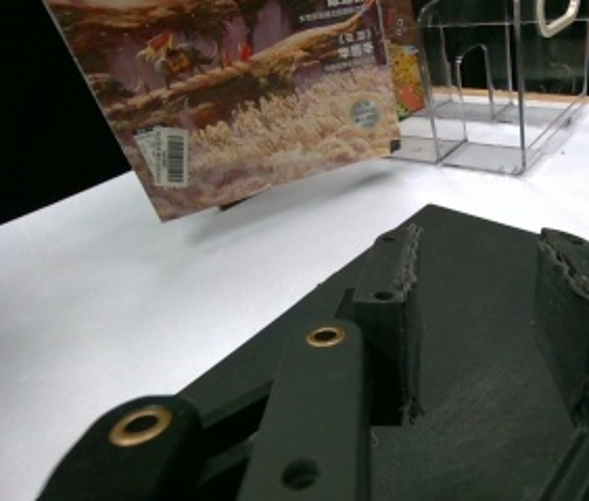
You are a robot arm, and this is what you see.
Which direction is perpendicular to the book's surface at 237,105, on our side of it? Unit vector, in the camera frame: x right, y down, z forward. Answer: (0.22, 0.40, -0.89)
